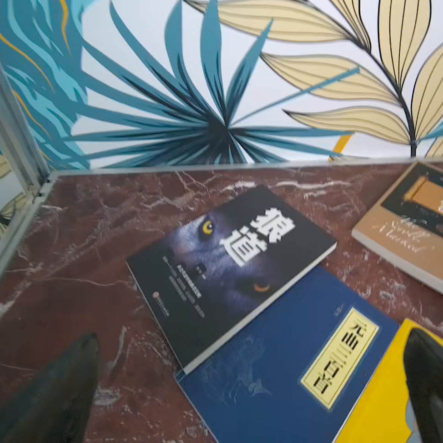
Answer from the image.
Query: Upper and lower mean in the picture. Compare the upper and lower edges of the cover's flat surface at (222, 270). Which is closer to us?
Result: Lower.
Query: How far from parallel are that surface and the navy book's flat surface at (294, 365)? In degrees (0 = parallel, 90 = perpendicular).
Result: 2°.
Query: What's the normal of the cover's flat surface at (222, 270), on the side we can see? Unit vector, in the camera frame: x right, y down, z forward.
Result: [-0.10, -0.71, -0.70]
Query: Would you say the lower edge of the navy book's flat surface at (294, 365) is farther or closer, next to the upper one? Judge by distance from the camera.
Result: Closer.
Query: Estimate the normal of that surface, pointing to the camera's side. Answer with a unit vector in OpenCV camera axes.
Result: [-0.07, -0.69, -0.72]
